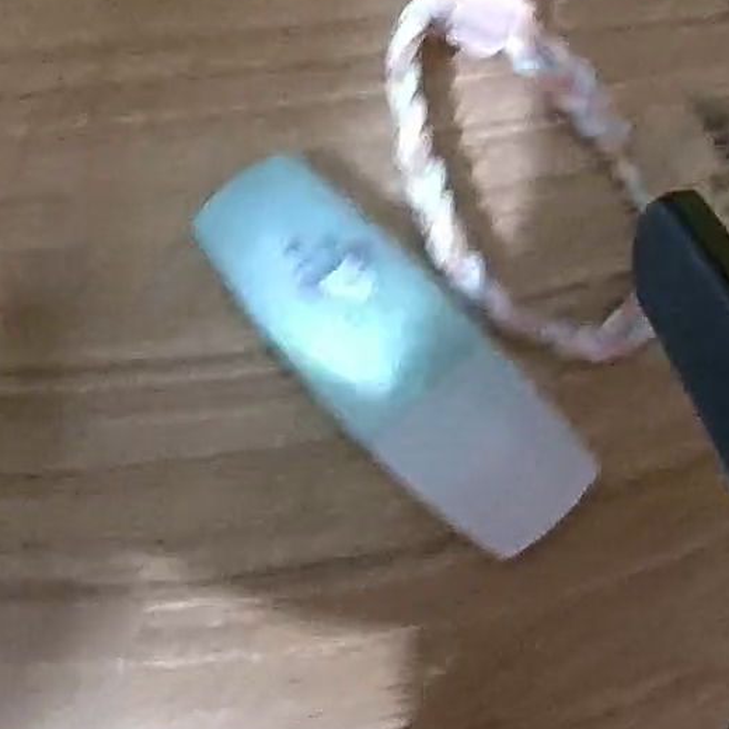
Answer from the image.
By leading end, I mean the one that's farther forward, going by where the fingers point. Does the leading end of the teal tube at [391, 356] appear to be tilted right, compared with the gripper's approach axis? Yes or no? No.
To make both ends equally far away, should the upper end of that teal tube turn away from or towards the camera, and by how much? Turn it 3° towards the camera.
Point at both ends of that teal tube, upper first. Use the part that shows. [233, 175] and [555, 526]
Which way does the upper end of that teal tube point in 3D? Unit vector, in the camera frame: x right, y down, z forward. x=-0.65, y=-0.76, z=0.07
